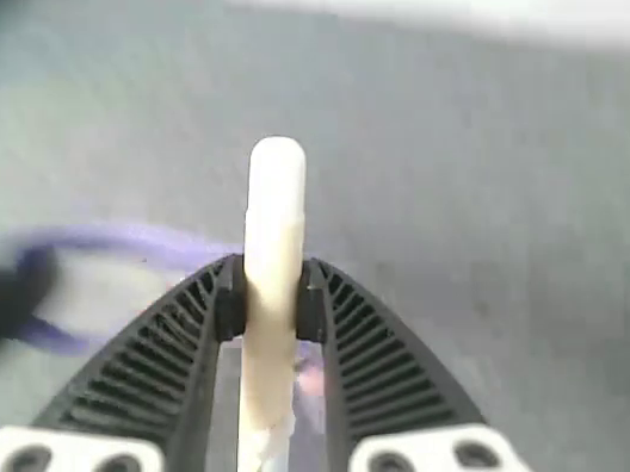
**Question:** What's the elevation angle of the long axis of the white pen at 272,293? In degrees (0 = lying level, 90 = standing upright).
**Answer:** 50 degrees

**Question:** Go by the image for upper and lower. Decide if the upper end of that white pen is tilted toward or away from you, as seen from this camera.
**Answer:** Toward

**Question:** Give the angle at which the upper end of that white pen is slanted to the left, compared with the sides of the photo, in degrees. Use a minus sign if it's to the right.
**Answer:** -3

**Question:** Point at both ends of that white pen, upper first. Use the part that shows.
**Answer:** 280,136 and 262,471

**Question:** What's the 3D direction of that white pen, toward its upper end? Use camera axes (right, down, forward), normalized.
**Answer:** x=0.07, y=-0.90, z=-0.43

